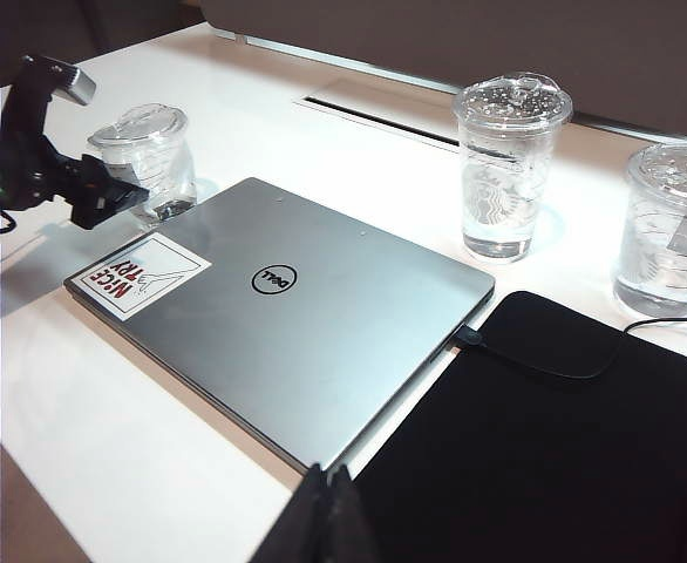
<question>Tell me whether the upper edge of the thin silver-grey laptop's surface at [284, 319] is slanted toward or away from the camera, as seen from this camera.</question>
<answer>Away from the camera</answer>
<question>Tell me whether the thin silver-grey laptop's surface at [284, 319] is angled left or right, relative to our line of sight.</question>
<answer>Left</answer>
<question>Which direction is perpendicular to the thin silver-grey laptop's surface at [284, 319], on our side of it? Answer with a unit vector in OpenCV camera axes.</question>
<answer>(-0.10, -0.75, -0.65)</answer>
